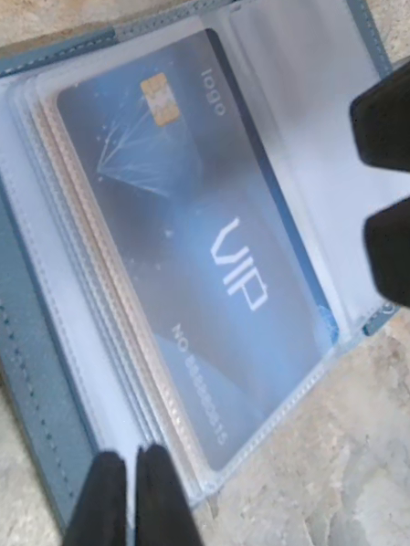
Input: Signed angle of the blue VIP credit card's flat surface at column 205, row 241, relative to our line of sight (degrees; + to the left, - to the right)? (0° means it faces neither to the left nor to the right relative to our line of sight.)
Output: -40
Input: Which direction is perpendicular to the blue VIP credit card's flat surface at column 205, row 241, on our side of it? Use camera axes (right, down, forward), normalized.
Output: (0.64, -0.05, -0.77)
